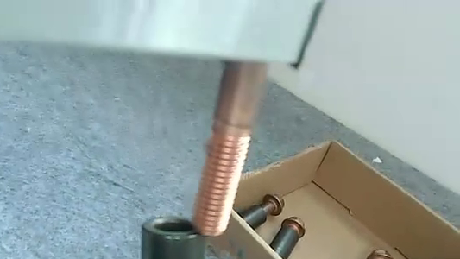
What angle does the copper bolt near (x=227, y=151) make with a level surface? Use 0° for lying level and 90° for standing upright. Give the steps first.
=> Ends: upper (x=248, y=60); lower (x=208, y=235)
Axis, lower to upper (right, down, forward): (0.21, -0.96, -0.20)
Up: (0.22, -0.82, -0.54)
Result: 69°
